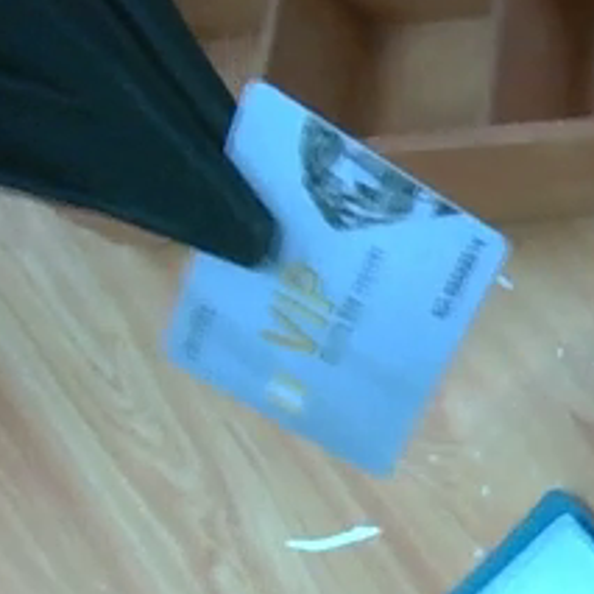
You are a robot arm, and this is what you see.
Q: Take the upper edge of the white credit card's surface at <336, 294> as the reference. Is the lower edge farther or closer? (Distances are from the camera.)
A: Farther
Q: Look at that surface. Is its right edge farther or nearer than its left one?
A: Nearer
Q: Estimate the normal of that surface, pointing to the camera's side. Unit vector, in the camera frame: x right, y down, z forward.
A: x=-0.56, y=0.46, z=-0.69
